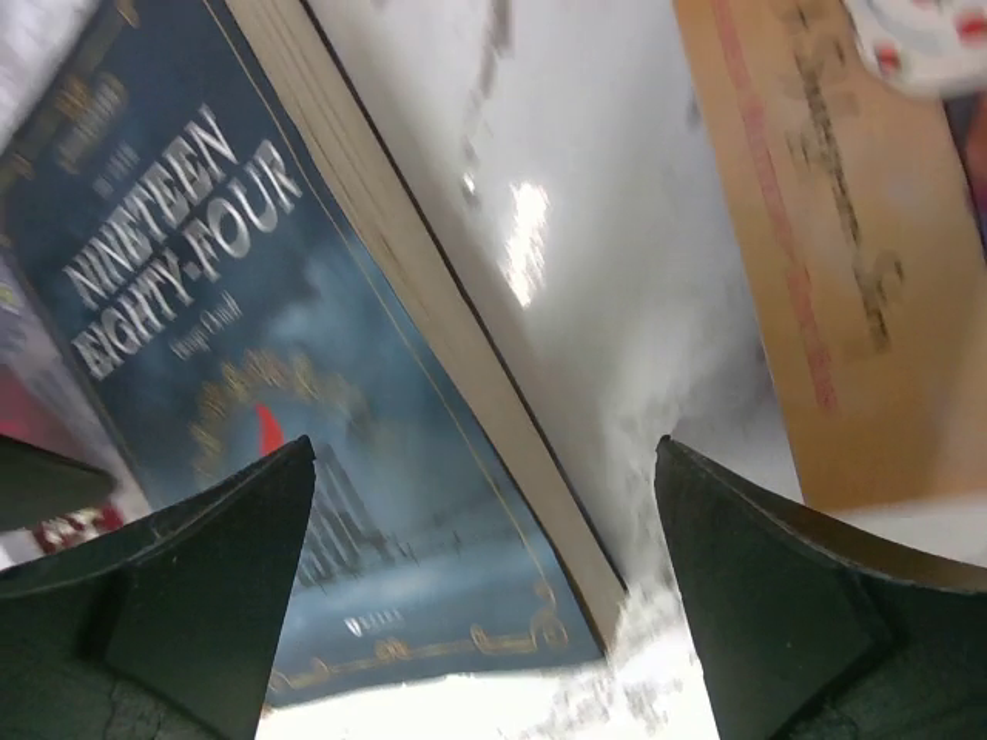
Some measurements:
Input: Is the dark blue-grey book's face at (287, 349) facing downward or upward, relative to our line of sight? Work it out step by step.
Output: Normal (right, down, forward): (-0.45, 0.31, -0.84)
Result: Down.
